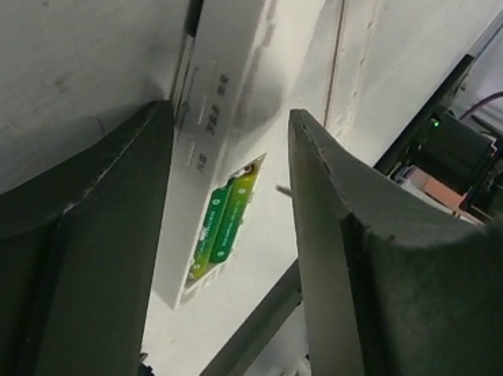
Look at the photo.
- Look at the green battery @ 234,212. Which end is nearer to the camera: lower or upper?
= The upper end.
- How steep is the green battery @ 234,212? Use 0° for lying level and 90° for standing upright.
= 2 deg.
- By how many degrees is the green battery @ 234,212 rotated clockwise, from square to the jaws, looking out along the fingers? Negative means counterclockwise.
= 16
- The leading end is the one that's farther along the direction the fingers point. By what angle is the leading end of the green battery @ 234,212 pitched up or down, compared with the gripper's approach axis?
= Up by 65 deg.
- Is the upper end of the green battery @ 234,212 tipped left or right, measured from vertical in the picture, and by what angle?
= Right by 19 deg.
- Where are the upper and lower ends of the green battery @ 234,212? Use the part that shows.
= 251,161 and 216,264
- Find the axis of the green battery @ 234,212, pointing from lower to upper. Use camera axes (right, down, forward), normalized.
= [0.26, -0.74, -0.62]
